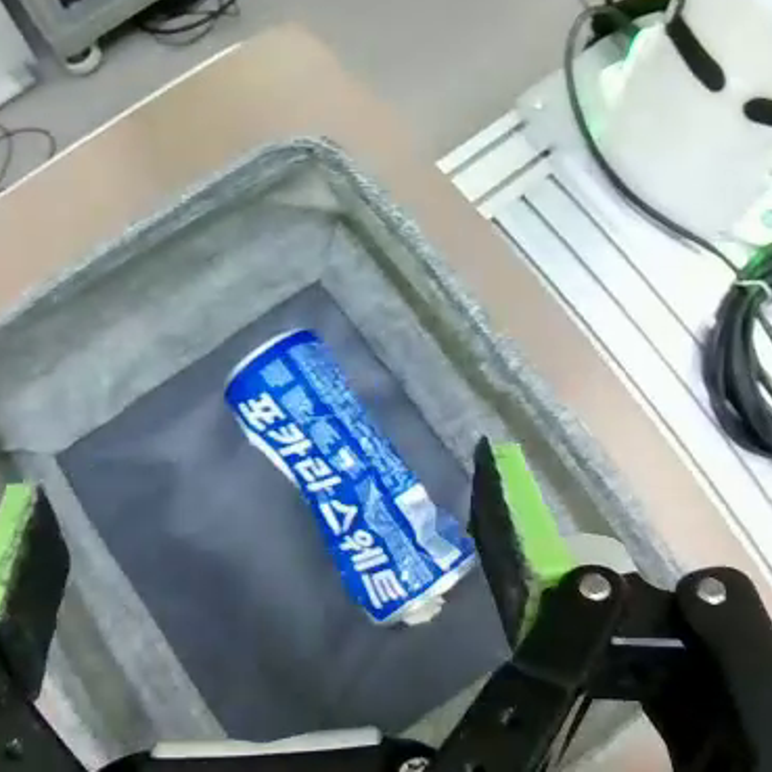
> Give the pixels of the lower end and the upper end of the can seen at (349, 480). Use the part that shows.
(441, 612) and (258, 348)
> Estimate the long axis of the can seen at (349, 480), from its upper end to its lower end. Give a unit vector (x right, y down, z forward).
x=0.59, y=0.79, z=-0.18
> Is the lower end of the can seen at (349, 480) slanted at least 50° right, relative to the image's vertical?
no
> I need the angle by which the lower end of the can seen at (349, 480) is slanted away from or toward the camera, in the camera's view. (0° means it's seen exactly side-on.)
6° toward
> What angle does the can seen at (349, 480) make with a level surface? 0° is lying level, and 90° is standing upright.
1°
